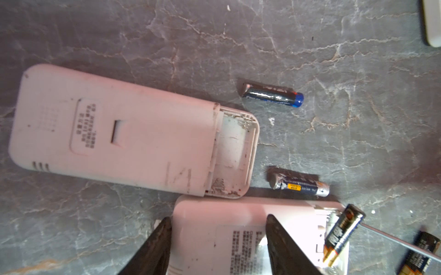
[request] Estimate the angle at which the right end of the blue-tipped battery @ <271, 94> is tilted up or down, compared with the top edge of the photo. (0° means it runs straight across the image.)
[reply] 11 degrees down
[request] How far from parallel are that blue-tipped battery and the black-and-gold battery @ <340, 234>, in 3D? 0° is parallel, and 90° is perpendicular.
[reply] 71 degrees
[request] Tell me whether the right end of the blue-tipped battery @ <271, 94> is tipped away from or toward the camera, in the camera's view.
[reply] away
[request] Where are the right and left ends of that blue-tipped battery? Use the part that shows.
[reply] <303, 101> and <242, 89>
